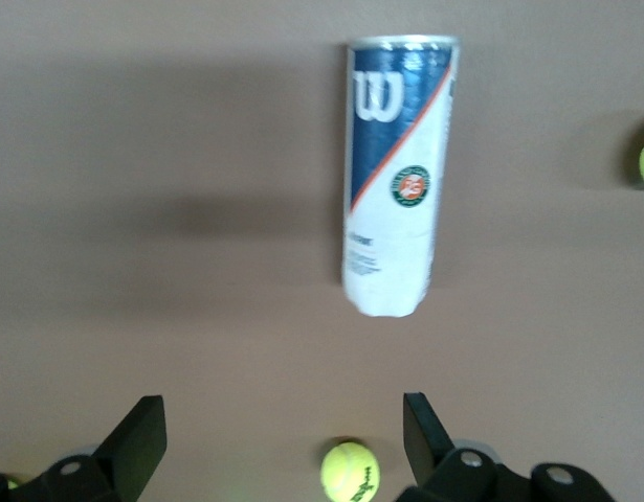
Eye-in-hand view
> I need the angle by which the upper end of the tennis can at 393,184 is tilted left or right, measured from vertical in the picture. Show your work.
Ends: upper 405,36; lower 381,316
Result: 5 degrees right
